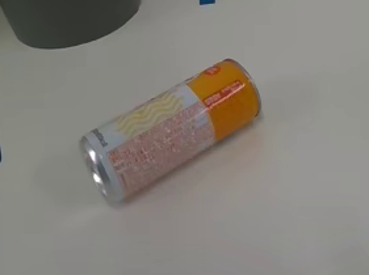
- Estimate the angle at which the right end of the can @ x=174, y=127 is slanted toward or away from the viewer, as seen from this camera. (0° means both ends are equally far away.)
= Away from the viewer by 17°.
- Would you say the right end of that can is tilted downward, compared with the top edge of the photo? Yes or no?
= No.
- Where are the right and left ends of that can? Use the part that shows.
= x=251, y=78 and x=92, y=178
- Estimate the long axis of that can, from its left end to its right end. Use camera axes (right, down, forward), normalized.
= [0.81, -0.51, 0.29]
